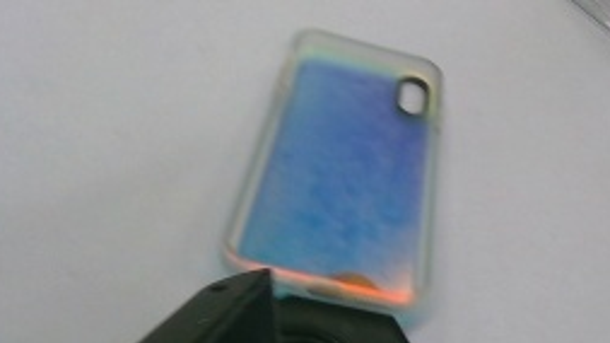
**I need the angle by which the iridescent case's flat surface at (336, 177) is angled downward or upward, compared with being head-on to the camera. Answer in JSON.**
{"direction": "up", "degrees": 40}

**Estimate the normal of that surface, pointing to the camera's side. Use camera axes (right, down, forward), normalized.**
[0.08, -0.64, -0.76]

